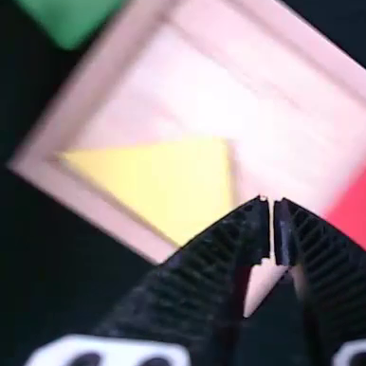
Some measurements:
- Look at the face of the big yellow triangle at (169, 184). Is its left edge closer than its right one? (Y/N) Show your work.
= Normal (right, down, forward): [-0.16, 0.17, -0.97]
Result: N
